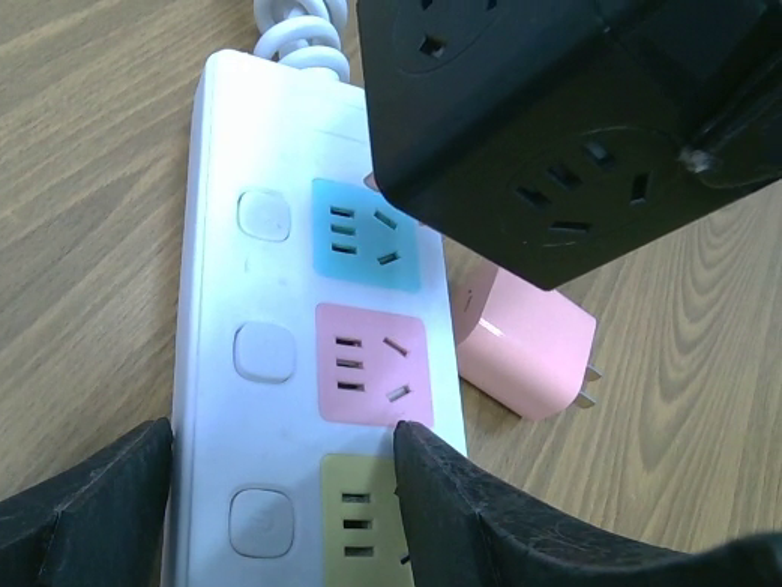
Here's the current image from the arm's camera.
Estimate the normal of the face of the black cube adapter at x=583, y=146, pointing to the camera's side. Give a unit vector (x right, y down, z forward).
[0.05, 0.85, -0.52]
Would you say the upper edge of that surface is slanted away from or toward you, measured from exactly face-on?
Toward
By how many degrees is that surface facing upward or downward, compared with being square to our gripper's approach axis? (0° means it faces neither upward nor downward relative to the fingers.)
15° down
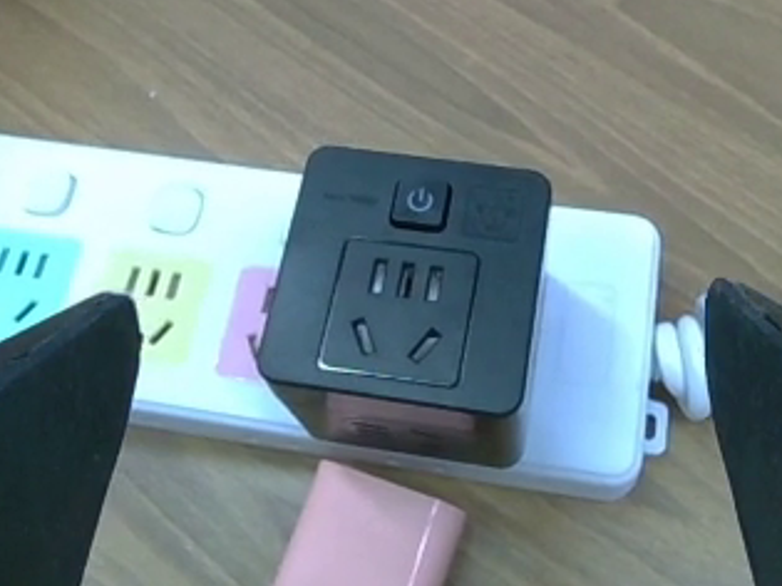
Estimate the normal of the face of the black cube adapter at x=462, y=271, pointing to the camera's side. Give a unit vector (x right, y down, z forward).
[-0.12, -0.35, -0.93]
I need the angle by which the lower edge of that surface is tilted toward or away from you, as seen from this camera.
22° toward
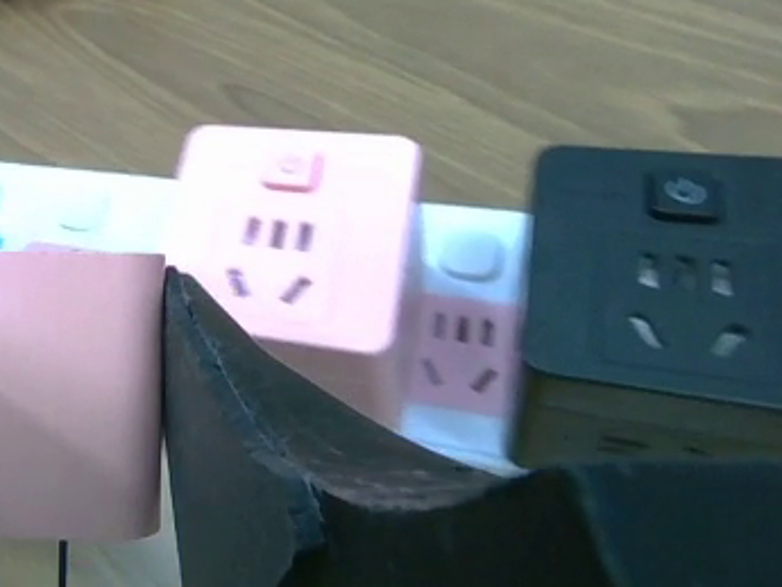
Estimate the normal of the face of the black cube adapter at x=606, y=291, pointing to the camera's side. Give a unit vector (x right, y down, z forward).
[-0.05, -0.47, -0.88]
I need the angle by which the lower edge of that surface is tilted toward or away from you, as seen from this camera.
29° toward
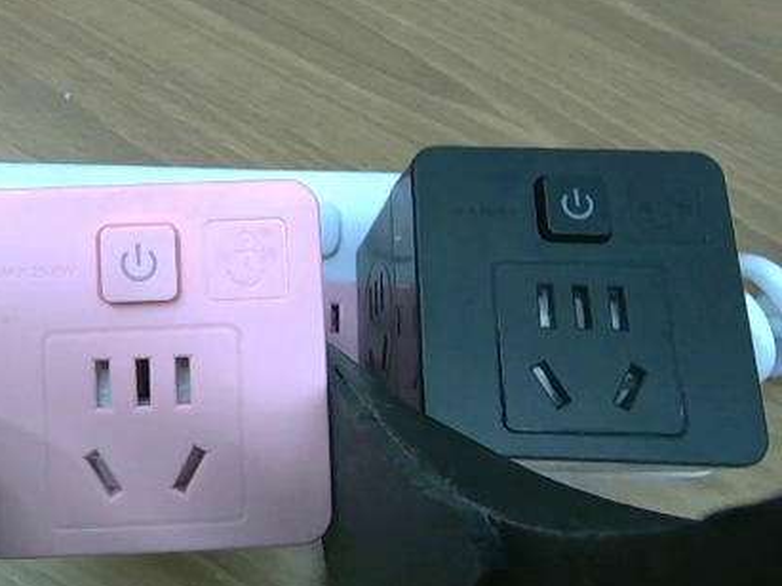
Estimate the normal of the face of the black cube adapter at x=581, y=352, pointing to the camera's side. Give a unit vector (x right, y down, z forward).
[0.21, -0.25, -0.95]
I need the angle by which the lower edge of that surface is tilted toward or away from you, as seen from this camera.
12° toward
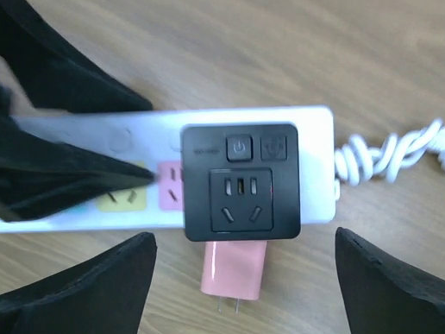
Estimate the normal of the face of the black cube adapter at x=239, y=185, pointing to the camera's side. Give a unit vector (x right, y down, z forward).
[-0.10, -0.07, -0.99]
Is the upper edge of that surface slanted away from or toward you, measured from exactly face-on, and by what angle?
1° away
